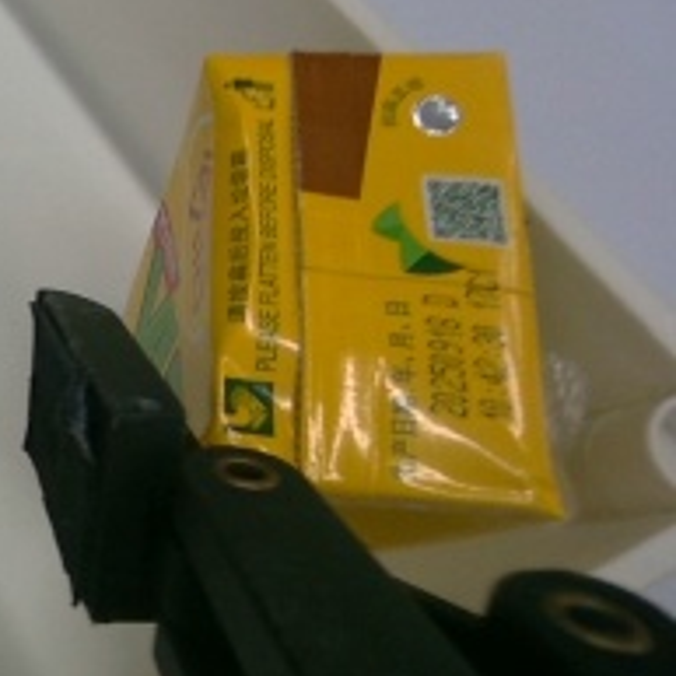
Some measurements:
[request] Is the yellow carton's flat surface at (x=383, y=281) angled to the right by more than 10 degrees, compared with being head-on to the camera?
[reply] yes
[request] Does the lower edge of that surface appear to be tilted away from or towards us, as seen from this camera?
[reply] towards
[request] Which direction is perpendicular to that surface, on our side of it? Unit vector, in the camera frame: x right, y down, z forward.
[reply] [0.31, -0.30, -0.90]
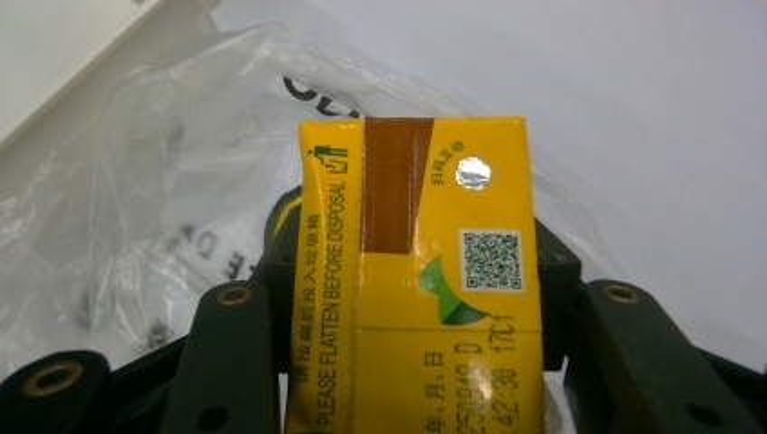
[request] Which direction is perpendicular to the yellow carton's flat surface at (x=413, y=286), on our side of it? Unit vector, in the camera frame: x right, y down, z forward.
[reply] [-0.05, -0.24, -0.97]
